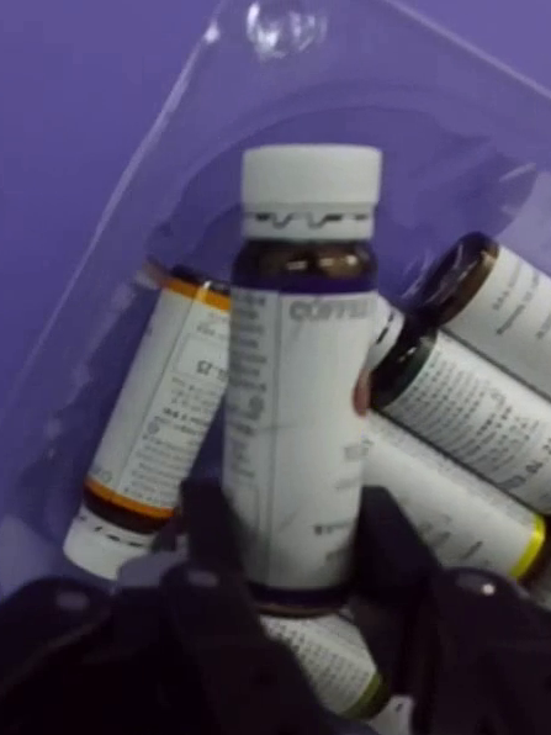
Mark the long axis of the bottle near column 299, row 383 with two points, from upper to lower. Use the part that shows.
column 311, row 144 and column 287, row 614

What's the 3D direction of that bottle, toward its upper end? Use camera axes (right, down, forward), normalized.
x=0.04, y=-0.99, z=-0.13

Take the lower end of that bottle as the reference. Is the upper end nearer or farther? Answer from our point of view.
nearer

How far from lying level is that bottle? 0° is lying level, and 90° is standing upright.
2 degrees

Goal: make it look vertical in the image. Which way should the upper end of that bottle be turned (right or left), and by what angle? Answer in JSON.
{"turn": "left", "degrees": 3}

